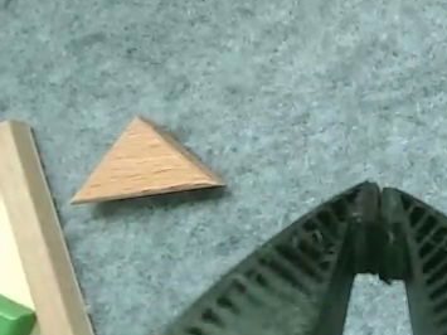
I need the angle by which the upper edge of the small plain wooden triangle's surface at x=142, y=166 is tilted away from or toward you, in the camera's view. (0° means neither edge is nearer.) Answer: Away by 3 degrees.
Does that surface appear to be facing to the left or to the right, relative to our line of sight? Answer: Left.
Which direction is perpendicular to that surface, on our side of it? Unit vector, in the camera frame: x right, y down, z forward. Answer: x=-0.42, y=-0.04, z=-0.91
